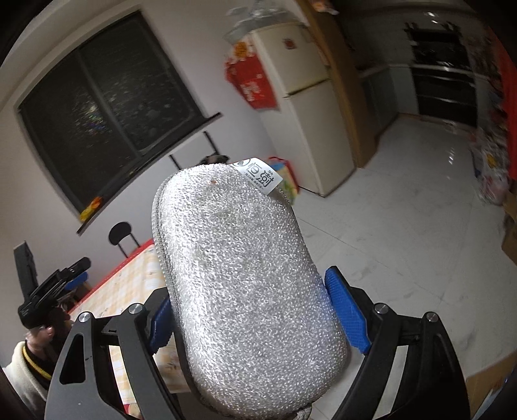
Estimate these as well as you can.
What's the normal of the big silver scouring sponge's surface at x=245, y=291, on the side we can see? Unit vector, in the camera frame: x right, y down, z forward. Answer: x=0.27, y=-0.54, z=-0.79
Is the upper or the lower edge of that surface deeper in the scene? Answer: upper
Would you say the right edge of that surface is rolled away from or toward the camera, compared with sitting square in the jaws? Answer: away
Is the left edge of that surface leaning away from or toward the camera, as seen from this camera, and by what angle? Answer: toward by 12 degrees
